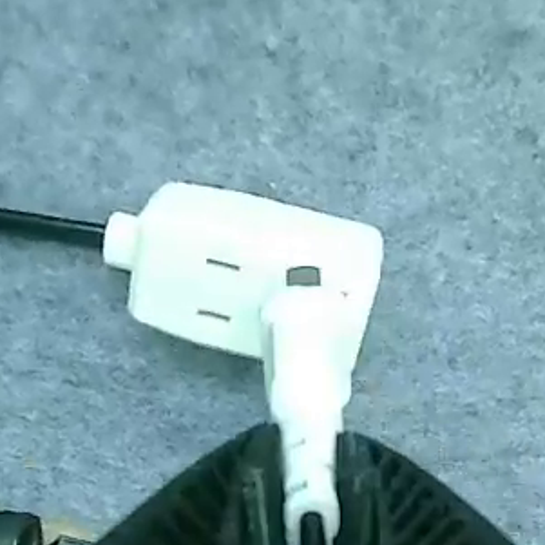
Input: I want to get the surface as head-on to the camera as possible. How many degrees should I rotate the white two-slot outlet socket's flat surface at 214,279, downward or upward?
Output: turn it 24° up
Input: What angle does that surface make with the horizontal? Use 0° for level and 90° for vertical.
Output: 4°
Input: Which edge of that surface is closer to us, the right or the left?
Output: right
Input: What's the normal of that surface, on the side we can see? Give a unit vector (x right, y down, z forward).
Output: [-0.15, 0.39, -0.91]
